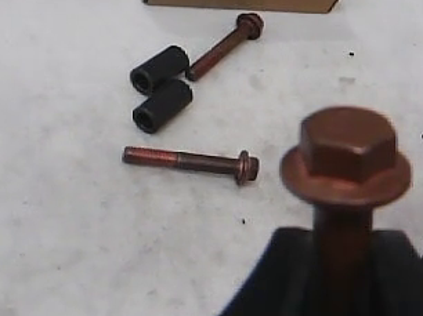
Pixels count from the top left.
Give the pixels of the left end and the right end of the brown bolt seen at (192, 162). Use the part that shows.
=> (122, 154) and (258, 170)
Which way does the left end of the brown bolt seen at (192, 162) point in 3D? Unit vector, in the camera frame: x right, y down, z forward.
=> [-0.98, -0.13, -0.18]
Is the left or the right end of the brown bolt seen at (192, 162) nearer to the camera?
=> Left
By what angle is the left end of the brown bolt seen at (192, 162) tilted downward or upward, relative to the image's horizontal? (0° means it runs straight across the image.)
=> 7 degrees up
